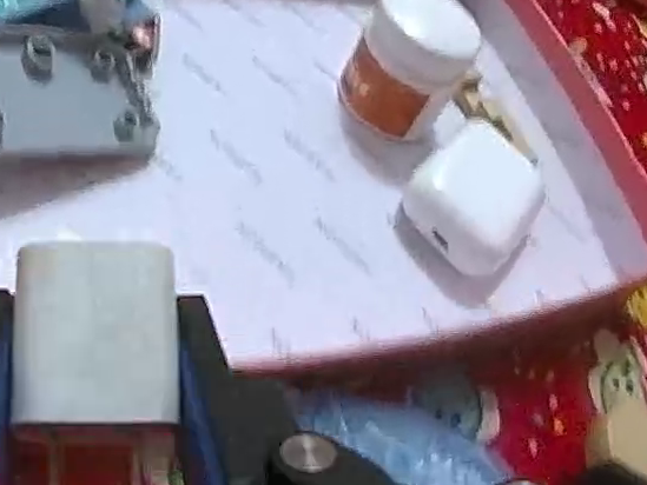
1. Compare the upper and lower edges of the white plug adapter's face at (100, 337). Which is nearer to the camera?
the lower edge
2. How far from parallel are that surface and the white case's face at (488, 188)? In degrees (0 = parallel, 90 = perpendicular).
8°
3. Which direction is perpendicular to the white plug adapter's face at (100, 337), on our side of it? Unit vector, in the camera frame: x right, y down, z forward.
(0.28, -0.40, -0.87)
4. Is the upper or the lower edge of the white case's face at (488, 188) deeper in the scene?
the upper edge
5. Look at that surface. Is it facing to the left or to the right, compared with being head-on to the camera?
to the right
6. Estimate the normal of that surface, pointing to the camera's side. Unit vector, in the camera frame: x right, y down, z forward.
(0.38, -0.47, -0.80)
